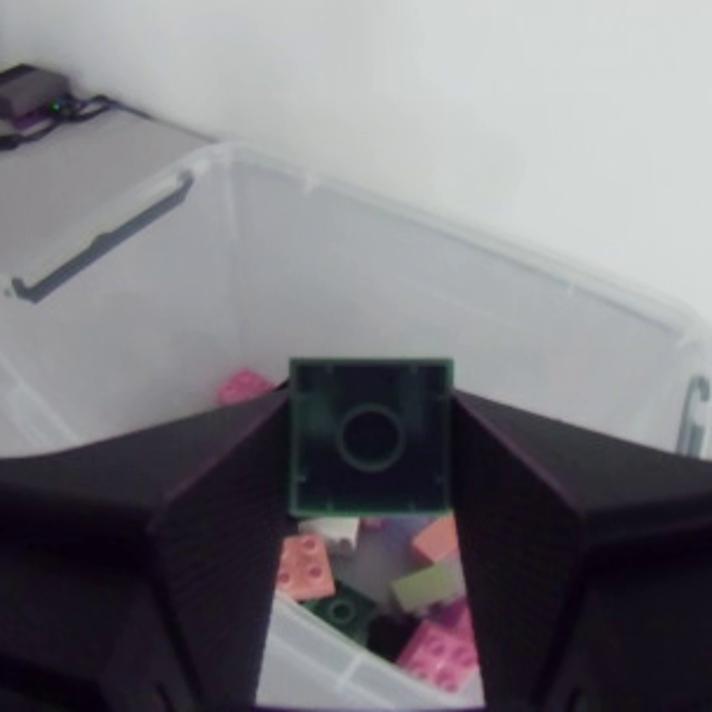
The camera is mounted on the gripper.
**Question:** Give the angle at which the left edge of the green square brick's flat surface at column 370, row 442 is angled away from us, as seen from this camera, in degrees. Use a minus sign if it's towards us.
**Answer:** 1

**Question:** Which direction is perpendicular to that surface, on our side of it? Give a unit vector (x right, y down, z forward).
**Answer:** (-0.05, 0.04, -1.00)

